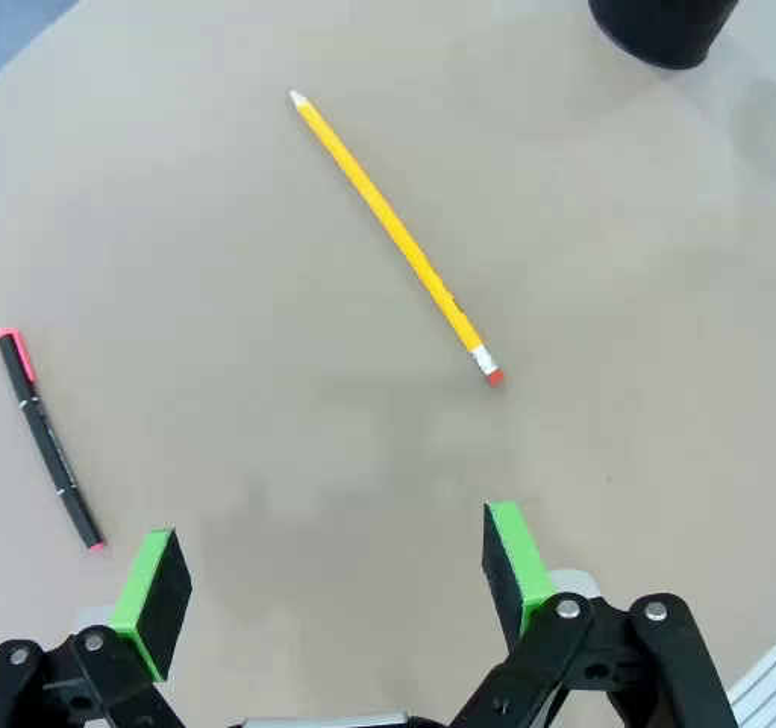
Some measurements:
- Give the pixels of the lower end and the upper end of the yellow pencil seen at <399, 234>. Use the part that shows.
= <498, 383> and <292, 90>
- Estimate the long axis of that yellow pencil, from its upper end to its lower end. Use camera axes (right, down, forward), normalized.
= x=0.53, y=0.84, z=-0.13
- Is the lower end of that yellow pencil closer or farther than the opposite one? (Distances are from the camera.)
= closer
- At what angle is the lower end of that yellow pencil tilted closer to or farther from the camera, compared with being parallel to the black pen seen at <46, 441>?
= 0°
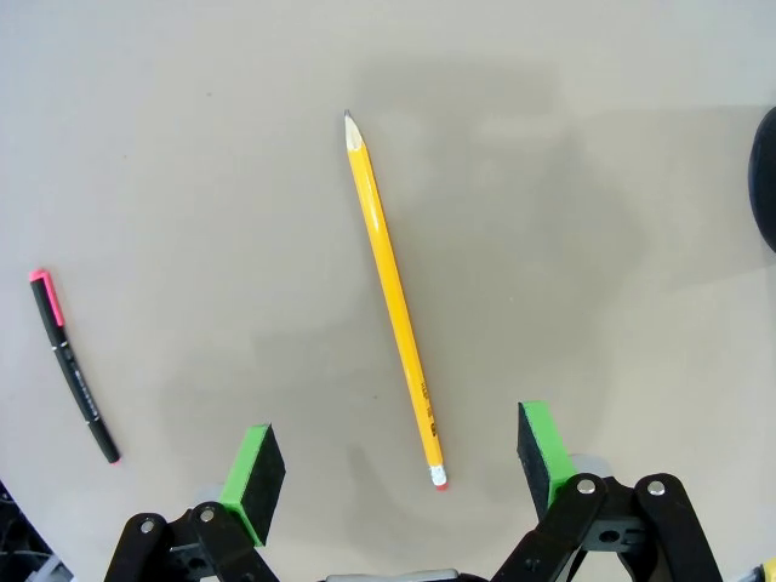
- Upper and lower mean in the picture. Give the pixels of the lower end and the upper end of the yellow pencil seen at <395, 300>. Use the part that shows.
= <442, 489> and <347, 111>
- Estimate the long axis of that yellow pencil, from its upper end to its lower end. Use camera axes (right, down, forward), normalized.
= x=0.24, y=0.94, z=0.25
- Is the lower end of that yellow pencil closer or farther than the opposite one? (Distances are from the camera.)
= farther
